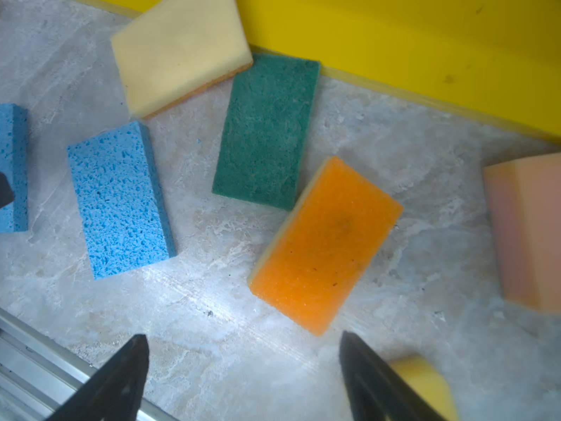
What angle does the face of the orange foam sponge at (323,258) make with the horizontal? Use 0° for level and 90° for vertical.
7 degrees
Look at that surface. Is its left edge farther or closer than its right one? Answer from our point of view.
Closer
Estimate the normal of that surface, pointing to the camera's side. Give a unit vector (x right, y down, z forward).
(0.14, 0.02, -0.99)
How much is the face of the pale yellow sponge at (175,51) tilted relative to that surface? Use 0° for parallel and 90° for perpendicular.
15 degrees
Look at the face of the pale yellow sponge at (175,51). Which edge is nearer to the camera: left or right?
The right edge
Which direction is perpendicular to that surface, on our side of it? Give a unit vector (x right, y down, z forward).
(-0.12, 0.08, -0.99)
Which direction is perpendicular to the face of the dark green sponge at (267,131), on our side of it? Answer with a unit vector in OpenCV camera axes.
(0.02, -0.02, -1.00)
